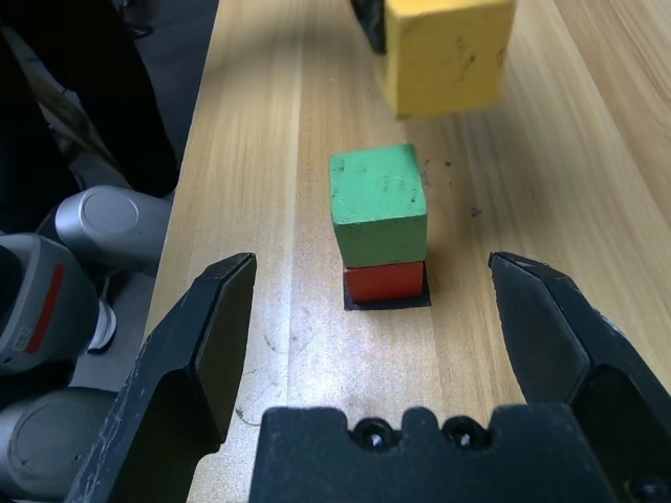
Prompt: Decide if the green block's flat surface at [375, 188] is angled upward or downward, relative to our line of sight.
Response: Up

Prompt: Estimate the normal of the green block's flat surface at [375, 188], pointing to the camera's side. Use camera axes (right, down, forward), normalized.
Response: [-0.15, -0.49, -0.86]

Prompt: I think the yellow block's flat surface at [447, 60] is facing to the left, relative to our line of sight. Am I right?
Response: No

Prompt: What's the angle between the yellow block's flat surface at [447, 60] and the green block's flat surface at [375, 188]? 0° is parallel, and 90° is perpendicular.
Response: 77°

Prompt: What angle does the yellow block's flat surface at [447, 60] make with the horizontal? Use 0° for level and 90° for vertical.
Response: 78°

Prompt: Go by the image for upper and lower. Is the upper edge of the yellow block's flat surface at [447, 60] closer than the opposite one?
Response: Yes

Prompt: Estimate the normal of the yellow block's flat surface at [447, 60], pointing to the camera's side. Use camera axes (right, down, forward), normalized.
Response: [0.11, 0.71, -0.69]

